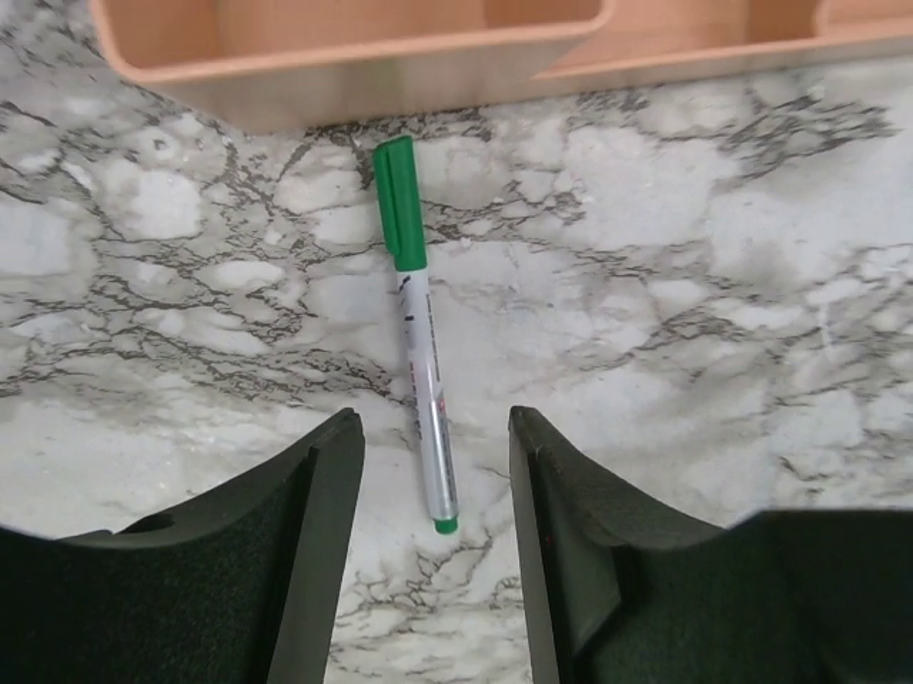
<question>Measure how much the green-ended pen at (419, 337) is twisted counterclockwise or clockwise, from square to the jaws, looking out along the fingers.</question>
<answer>8° CCW</answer>
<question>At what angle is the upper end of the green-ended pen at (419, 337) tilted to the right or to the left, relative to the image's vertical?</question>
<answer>8° left</answer>
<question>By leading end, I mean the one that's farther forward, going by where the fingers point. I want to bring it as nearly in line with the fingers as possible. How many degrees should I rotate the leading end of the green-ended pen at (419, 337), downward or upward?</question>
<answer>turn it 57° down</answer>
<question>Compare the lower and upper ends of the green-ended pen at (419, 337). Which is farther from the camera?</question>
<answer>lower</answer>
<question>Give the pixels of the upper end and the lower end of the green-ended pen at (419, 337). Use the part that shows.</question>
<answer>(391, 138) and (448, 533)</answer>
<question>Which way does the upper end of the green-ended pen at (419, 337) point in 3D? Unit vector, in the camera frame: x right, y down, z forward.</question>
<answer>[-0.12, -0.95, -0.28]</answer>
